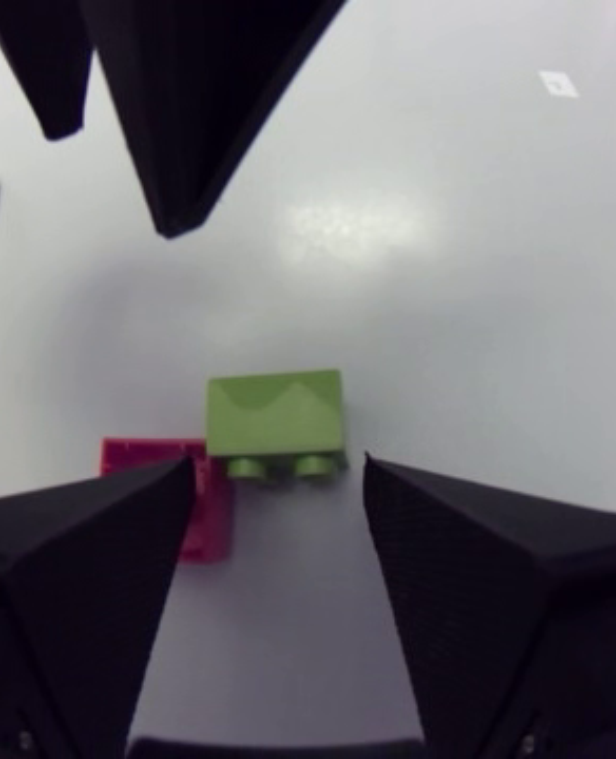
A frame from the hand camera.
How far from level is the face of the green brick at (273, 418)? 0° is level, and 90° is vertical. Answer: 1 degree.
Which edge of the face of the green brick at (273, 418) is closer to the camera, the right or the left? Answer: Right.
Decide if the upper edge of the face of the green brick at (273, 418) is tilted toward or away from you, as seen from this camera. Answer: Away.
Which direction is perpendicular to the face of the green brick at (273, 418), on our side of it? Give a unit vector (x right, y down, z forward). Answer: [-0.14, -0.28, -0.95]
